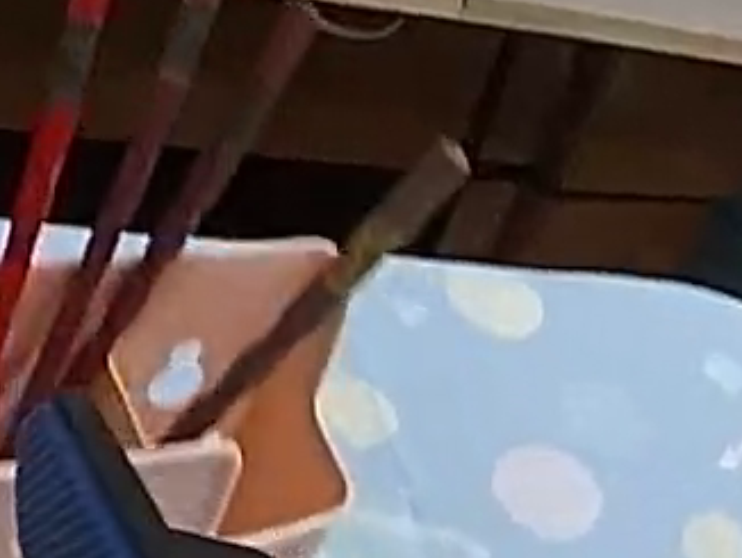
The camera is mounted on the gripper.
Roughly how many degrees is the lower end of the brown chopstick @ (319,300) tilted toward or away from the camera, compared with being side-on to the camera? 21 degrees away from the camera.
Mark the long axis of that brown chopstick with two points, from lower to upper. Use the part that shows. (170,444) and (461,149)
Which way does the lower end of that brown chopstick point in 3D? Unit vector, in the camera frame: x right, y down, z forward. x=-0.68, y=0.66, z=0.32
